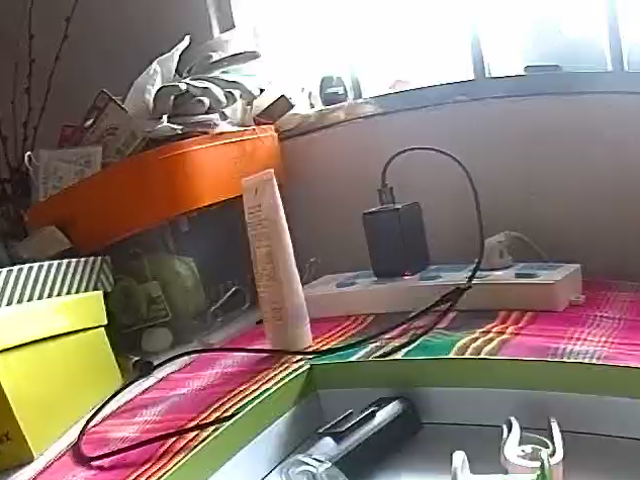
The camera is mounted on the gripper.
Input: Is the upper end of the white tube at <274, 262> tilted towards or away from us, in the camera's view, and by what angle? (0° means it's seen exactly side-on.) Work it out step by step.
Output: Ends: upper <256, 172>; lower <294, 353>
Axis, lower to upper (right, down, forward): (-0.20, -0.98, -0.03)
Result: 3° towards
